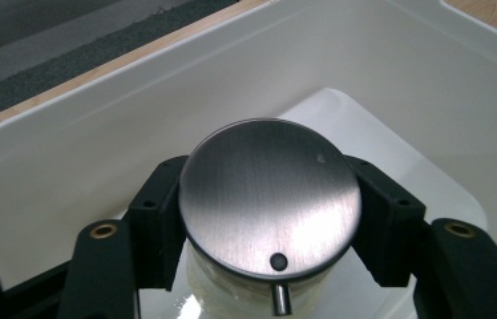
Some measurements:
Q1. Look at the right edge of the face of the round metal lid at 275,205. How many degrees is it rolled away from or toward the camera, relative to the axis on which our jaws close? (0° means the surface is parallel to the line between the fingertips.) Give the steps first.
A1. Normal (right, down, forward): x=0.04, y=-0.59, z=-0.81
Line between the fingertips: x=1.00, y=0.00, z=0.05
Result: 0 deg

